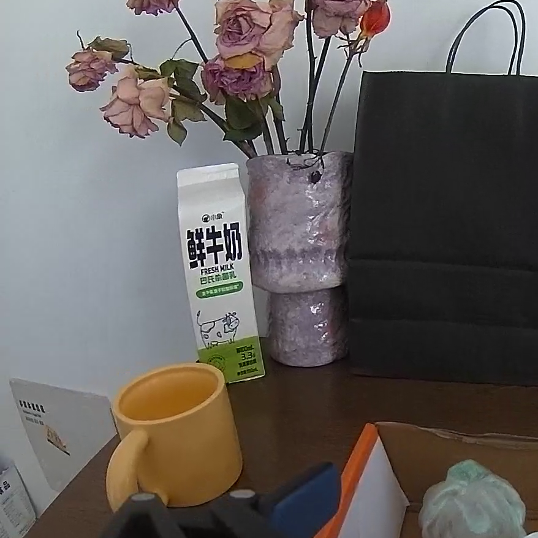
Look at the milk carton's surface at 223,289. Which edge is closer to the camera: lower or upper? Upper
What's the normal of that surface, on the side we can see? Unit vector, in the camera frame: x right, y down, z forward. x=0.21, y=0.16, z=-0.96
